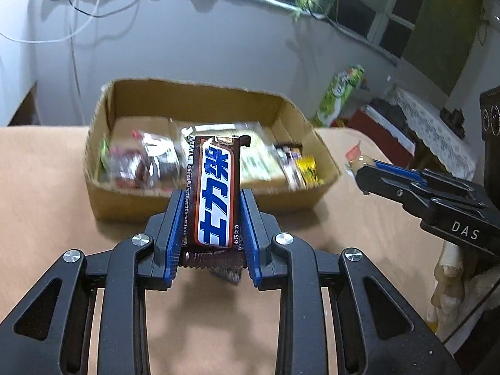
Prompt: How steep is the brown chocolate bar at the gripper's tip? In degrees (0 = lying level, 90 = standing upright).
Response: 20°

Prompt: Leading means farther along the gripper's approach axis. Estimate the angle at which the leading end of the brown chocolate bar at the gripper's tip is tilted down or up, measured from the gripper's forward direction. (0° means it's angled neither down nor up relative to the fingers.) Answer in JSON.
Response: {"direction": "up", "degrees": 43}

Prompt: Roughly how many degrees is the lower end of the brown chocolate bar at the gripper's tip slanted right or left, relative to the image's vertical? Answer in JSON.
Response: {"direction": "left", "degrees": 3}

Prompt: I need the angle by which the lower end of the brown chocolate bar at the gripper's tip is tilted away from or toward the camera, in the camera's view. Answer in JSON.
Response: {"direction": "toward", "degrees": 17}

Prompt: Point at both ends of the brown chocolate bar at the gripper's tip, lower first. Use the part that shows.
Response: x=210, y=267 and x=216, y=135

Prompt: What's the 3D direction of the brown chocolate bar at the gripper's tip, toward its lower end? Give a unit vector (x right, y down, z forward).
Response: (0.03, 0.94, -0.33)

